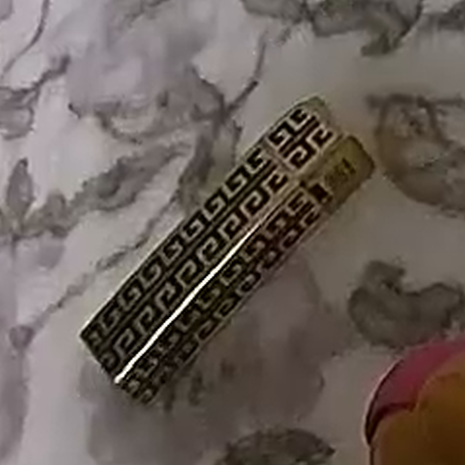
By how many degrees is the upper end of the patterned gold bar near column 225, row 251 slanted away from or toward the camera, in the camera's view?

Toward by 4°

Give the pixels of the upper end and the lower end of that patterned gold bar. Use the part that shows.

column 348, row 127 and column 108, row 379

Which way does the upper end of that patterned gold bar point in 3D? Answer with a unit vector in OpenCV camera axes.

(0.71, -0.71, -0.06)

